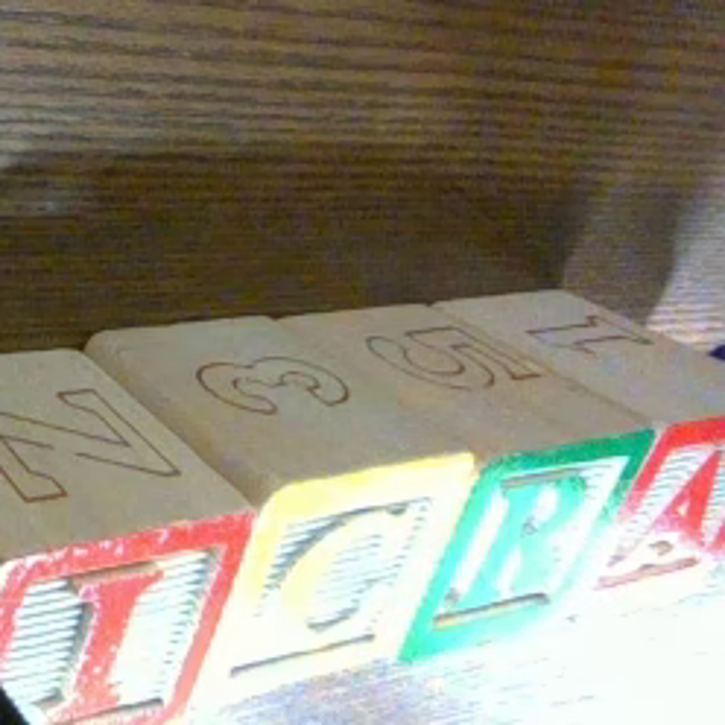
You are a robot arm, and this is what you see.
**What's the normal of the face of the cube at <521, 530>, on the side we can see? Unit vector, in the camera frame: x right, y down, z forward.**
(0.71, 0.48, -0.51)

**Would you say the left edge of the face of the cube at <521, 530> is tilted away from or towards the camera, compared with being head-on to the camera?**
towards

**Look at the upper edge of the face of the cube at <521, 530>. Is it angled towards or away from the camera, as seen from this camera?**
towards

